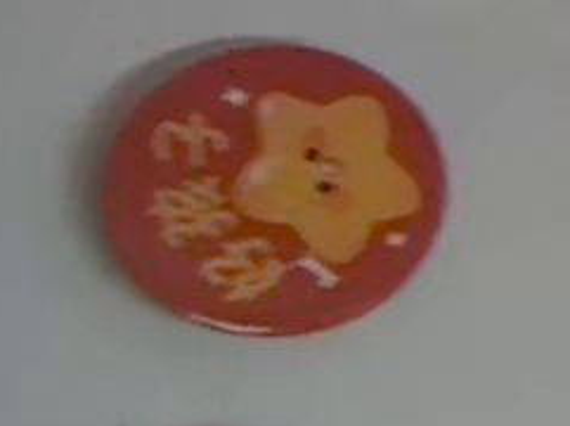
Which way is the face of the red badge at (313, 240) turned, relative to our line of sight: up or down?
up
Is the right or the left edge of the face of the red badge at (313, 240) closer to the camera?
left
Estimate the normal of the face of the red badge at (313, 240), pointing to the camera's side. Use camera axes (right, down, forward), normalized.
x=0.45, y=-0.37, z=-0.81
